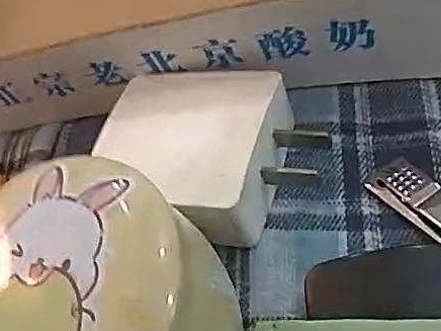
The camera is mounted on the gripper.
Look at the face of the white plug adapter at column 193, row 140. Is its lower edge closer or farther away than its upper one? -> closer
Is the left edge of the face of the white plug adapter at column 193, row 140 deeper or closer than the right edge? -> deeper
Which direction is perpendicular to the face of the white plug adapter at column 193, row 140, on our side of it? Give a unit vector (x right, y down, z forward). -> [-0.30, -0.58, -0.76]
